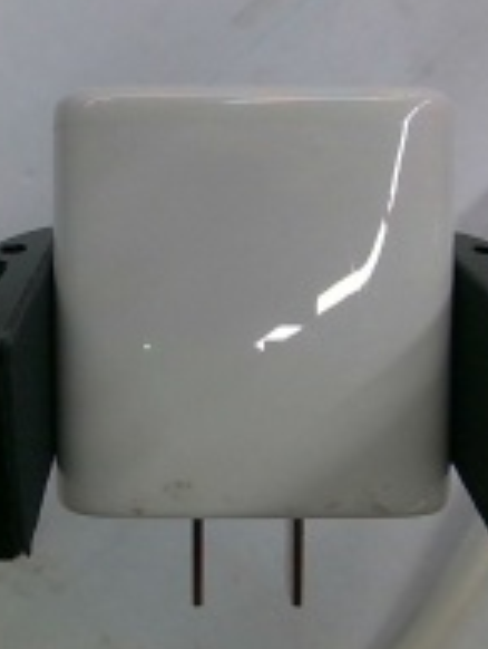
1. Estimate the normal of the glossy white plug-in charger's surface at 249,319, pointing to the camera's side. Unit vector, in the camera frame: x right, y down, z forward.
[0.06, 0.15, -0.99]
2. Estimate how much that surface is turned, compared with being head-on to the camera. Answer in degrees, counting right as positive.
4
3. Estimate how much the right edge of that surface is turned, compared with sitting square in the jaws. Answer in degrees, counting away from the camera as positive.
-2
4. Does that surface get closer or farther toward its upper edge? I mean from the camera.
closer
